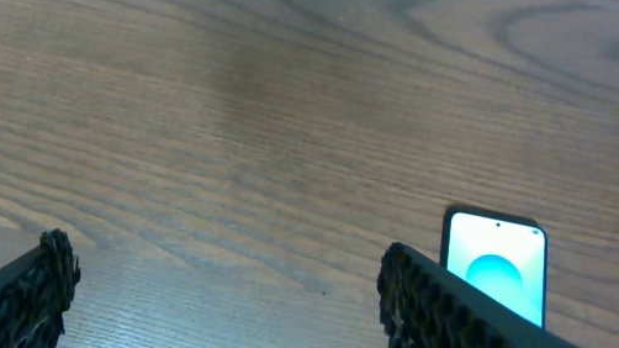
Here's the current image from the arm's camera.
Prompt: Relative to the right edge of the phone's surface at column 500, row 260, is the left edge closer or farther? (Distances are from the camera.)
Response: Closer.

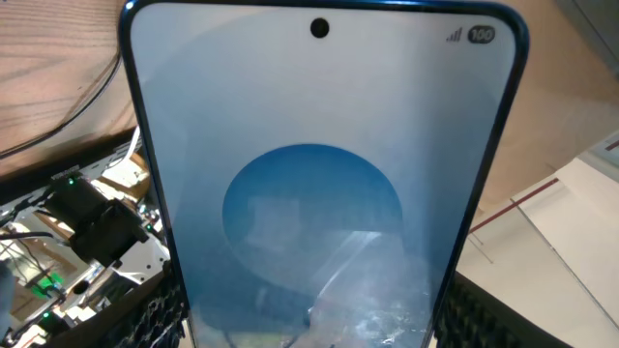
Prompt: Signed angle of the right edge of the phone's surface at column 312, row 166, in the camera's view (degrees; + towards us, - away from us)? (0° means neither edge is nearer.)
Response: 3

